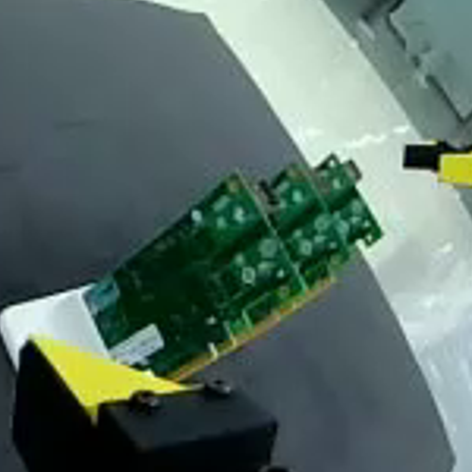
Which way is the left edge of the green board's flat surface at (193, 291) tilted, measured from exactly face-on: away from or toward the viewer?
away
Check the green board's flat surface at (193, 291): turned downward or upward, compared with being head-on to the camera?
down
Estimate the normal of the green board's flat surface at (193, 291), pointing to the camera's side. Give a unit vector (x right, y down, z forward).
(-0.42, 0.14, -0.89)
